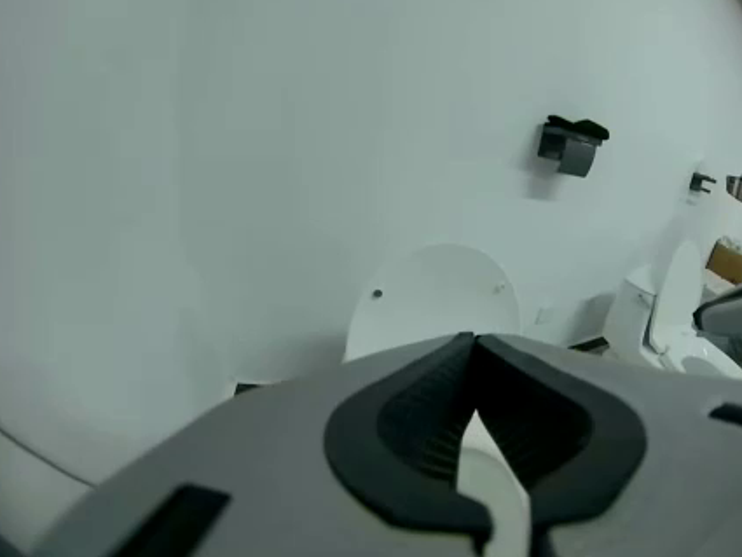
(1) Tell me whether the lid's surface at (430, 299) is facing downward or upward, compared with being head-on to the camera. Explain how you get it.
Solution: Normal (right, down, forward): (0.05, 0.33, -0.94)
Result: Down
